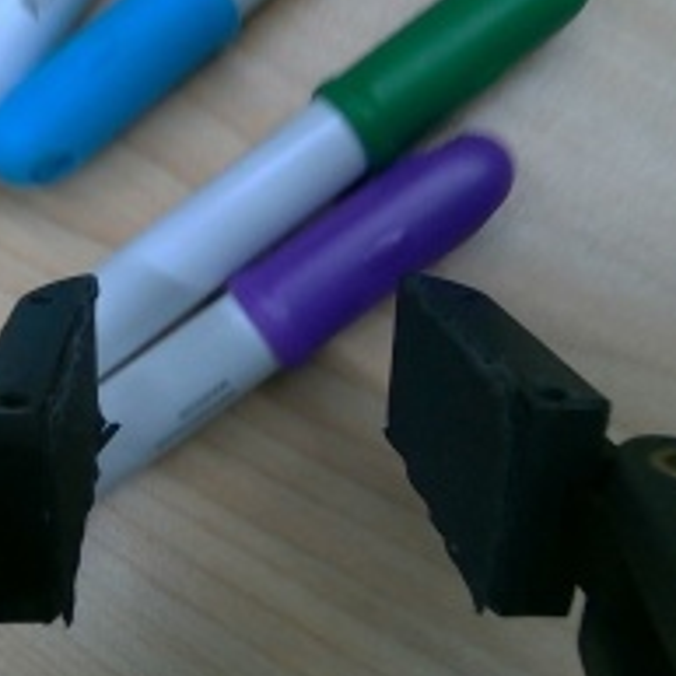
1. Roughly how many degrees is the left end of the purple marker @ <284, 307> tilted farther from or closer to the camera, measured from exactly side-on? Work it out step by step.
Ends: left <80, 462>; right <499, 144>
Axis, right to left (right, down, forward): (-0.79, 0.61, -0.09)
Result: closer by 4 deg
